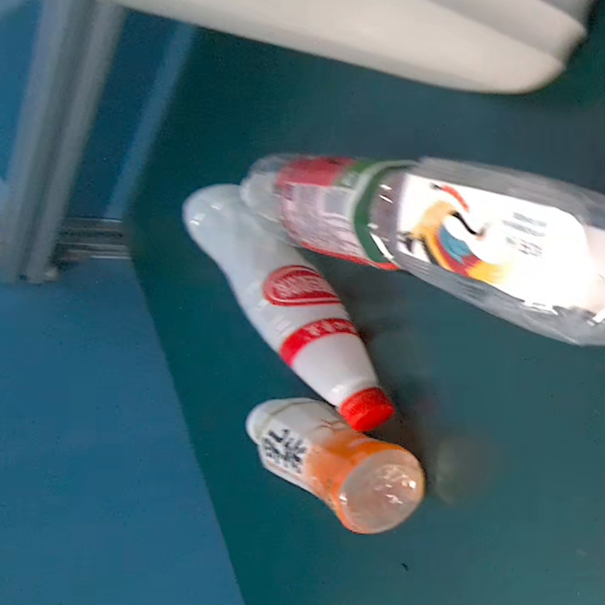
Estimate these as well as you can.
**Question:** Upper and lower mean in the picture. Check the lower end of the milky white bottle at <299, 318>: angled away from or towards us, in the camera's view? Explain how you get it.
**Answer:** Ends: lower <380, 425>; upper <201, 189>
Axis, upper to lower (right, down, forward): [0.45, 0.73, -0.51]
Result: towards

